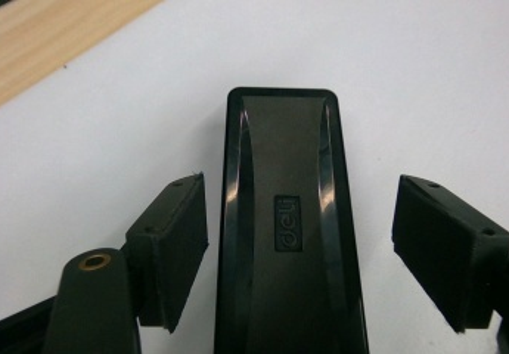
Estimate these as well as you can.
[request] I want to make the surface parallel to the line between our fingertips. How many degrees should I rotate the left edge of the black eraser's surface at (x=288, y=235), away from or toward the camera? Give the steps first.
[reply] Normal (right, down, forward): (0.00, -0.40, -0.92)
Line between the fingertips: (1.00, 0.00, -0.06)
Result: Turn it 3 degrees away from the camera
